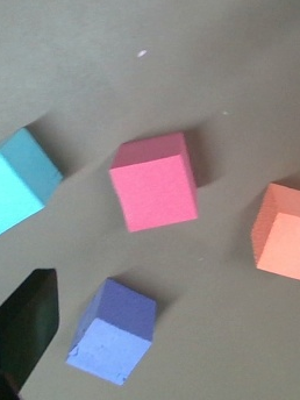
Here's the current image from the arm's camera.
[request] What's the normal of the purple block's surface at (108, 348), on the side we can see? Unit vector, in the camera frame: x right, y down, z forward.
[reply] x=-0.10, y=0.45, z=-0.89
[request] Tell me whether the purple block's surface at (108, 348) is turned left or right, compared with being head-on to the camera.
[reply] Left
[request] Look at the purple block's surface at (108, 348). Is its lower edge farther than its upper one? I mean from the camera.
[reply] Yes
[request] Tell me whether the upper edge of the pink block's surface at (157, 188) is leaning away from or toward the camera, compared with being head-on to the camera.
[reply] Toward
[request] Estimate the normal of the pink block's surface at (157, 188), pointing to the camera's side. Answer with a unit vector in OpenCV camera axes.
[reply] x=-0.09, y=0.45, z=-0.89
